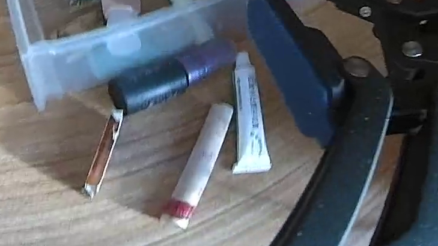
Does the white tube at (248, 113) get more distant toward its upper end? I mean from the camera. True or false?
true
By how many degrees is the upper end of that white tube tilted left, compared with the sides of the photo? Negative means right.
6
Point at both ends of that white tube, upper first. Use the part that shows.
(241, 52) and (253, 173)
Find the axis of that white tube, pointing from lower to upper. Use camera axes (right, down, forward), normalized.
x=-0.08, y=-0.95, z=0.31
